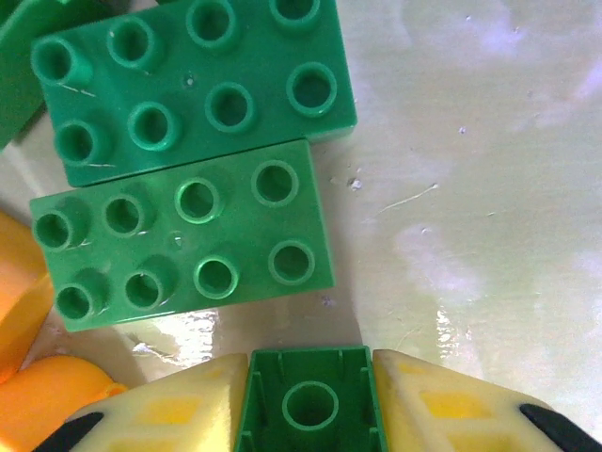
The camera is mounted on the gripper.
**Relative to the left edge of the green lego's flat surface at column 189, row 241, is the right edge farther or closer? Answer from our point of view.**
Closer

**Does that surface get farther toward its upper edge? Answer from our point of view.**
Nope

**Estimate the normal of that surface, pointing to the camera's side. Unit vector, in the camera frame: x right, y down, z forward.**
(-0.07, 0.14, -0.99)

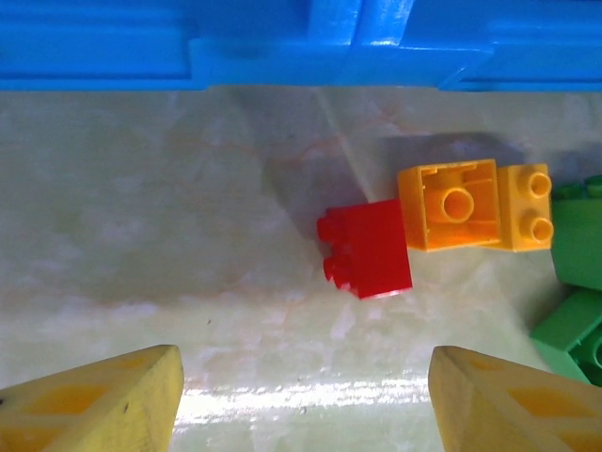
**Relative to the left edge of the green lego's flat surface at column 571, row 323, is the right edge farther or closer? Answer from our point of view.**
Closer

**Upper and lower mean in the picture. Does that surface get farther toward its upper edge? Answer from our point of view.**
Yep

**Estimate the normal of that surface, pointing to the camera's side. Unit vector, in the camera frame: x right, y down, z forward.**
(-0.64, -0.76, -0.09)

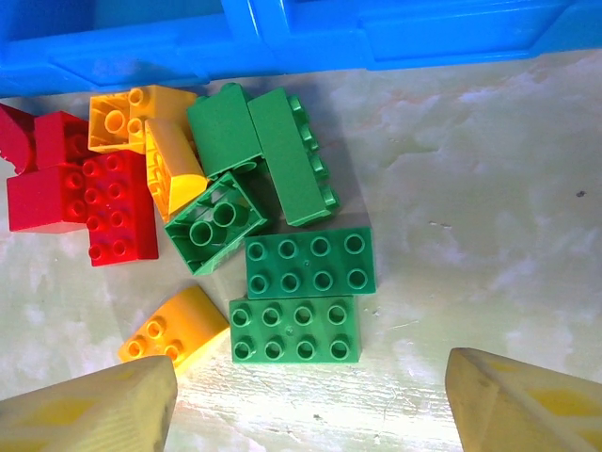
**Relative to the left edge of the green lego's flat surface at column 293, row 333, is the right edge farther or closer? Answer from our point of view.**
Closer

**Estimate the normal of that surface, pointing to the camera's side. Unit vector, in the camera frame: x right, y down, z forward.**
(-0.24, -0.07, -0.97)

